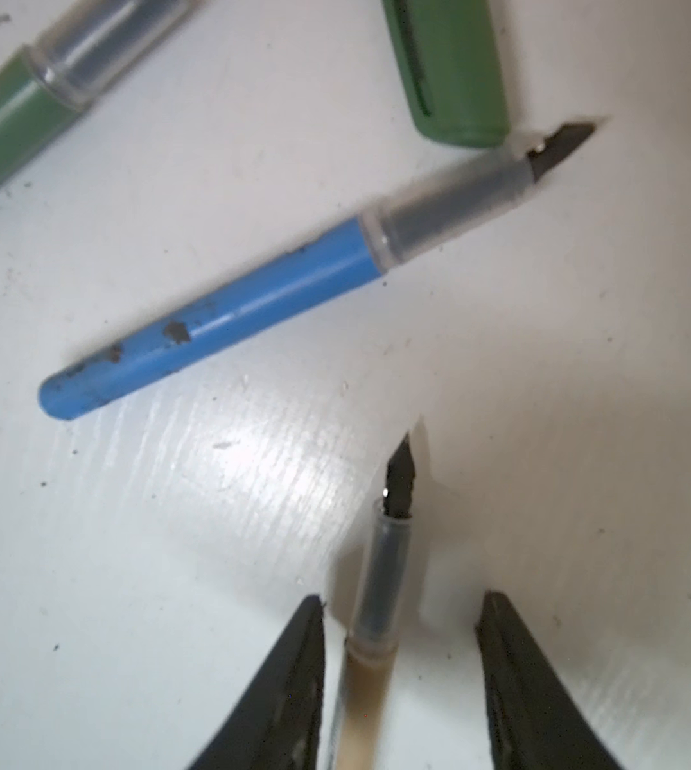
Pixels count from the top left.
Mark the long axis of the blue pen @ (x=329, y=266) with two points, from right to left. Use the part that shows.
(x=596, y=134) and (x=42, y=407)
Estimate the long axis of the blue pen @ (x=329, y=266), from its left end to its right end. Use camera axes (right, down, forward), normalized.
[0.89, -0.38, -0.24]
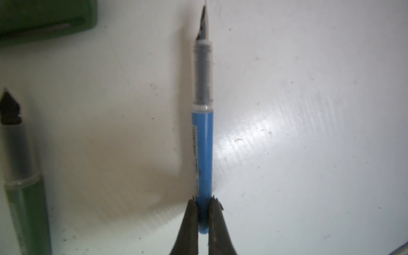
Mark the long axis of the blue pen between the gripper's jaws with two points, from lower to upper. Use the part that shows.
(x=203, y=233) and (x=201, y=4)
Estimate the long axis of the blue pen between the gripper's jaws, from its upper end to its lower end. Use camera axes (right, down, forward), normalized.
[0.01, 0.99, 0.12]
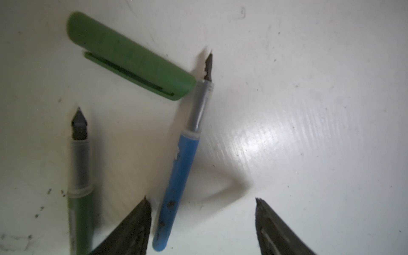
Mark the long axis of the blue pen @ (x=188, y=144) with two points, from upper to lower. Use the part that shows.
(x=214, y=54) and (x=156, y=251)
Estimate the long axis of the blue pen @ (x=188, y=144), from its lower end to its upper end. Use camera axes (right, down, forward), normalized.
[0.31, -0.93, -0.18]
